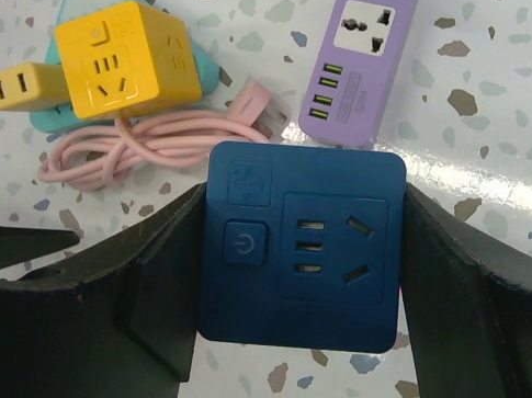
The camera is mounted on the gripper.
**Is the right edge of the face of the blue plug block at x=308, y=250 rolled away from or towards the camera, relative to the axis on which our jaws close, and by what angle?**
towards by 2 deg

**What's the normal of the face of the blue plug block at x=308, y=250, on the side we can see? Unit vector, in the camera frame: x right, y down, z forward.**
x=-0.12, y=0.00, z=-0.99

